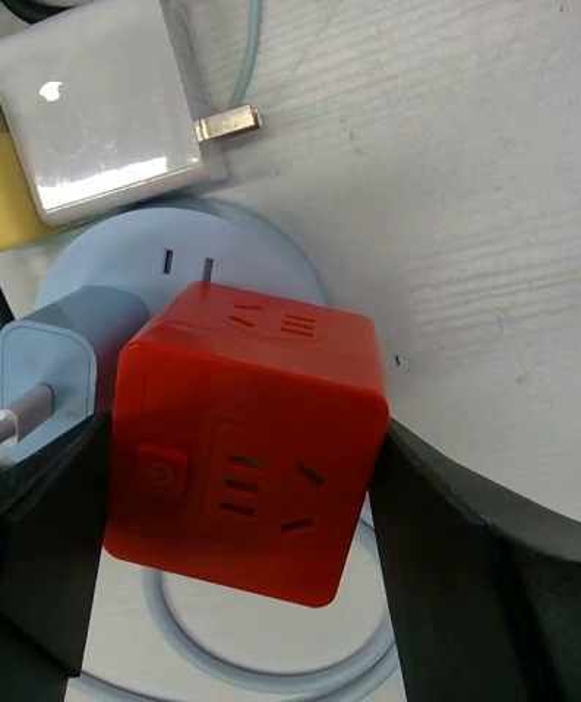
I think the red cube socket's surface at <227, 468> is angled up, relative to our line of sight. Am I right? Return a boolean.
False
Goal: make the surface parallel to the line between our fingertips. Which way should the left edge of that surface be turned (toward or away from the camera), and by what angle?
Turn it 7 degrees toward the camera
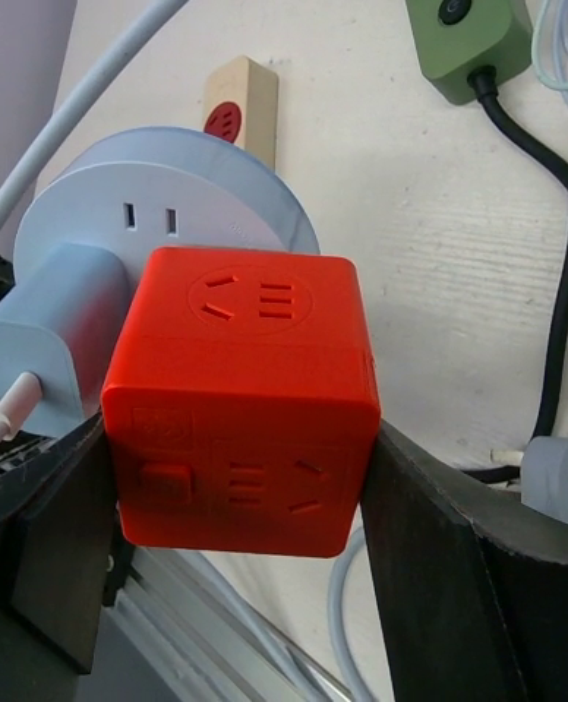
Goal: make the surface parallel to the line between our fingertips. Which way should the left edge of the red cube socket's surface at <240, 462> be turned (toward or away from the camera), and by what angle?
Turn it 4 degrees toward the camera
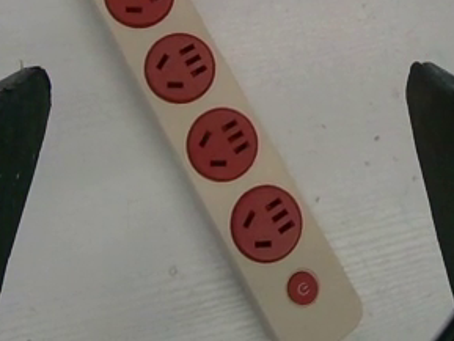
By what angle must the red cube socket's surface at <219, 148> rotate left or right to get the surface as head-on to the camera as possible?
Turn it 11 degrees left
